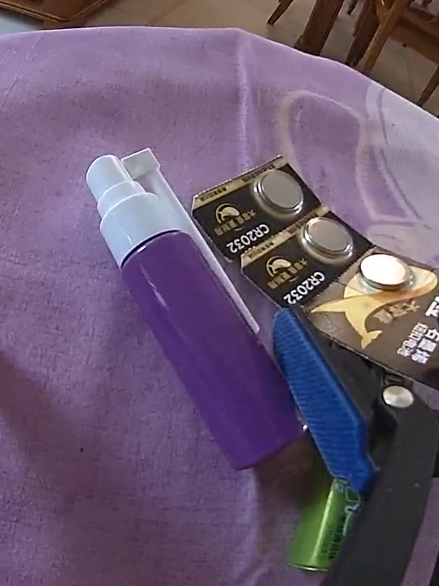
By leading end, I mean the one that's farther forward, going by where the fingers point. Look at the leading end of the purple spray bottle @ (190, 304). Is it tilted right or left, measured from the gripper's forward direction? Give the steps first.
Ends: upper (104, 154); lower (275, 452)
Axis, lower to upper (right, down, forward): [-0.50, -0.82, 0.27]
Fingers: [-0.20, -0.45, 0.87]
Result: Left.
